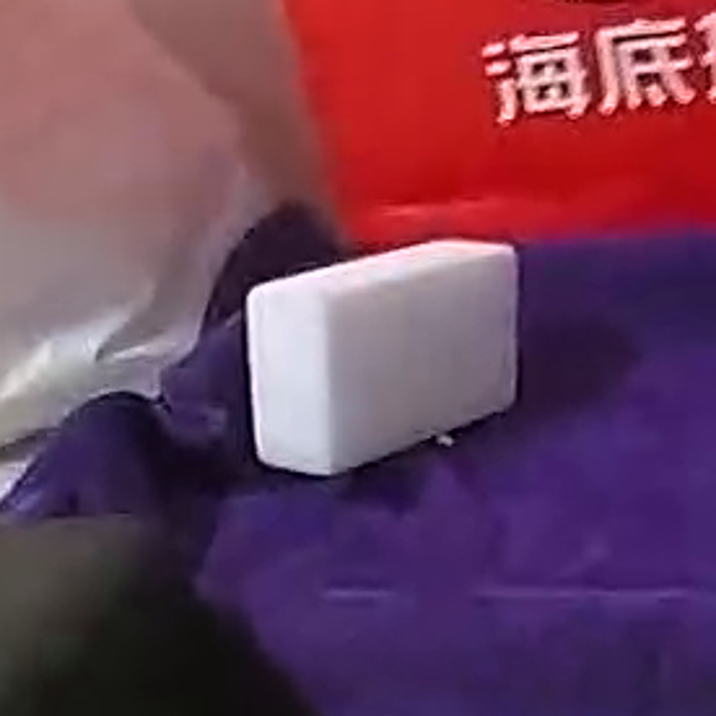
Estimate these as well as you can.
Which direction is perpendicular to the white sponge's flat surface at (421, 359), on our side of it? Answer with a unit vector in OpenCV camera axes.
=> (0.71, 0.07, -0.71)
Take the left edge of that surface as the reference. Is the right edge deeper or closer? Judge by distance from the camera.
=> deeper
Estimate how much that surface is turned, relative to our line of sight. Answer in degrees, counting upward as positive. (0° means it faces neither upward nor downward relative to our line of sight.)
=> -6
